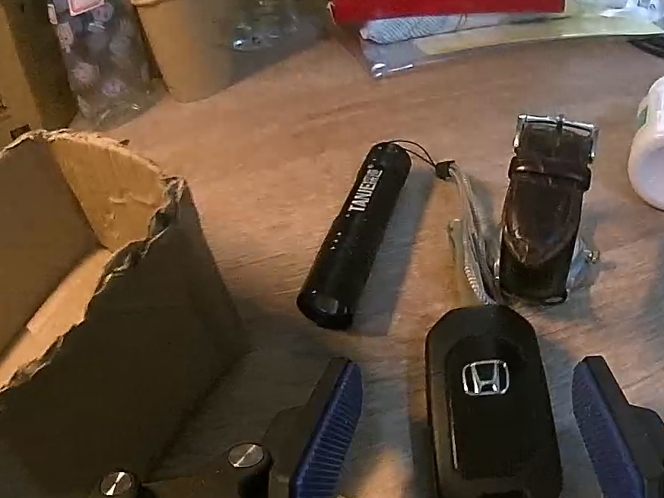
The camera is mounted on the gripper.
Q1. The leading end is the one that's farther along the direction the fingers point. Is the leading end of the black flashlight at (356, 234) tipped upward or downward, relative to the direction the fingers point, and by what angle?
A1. up by 34 degrees

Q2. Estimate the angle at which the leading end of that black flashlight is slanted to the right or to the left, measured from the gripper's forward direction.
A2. right by 14 degrees

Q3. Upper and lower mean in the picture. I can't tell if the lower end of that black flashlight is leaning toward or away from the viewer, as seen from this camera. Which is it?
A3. toward

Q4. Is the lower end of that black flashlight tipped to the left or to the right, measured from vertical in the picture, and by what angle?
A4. left by 25 degrees

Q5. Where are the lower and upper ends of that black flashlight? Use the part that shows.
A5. (316, 324) and (399, 145)

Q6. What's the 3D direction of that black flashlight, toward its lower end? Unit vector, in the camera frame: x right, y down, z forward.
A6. (-0.37, 0.75, -0.55)

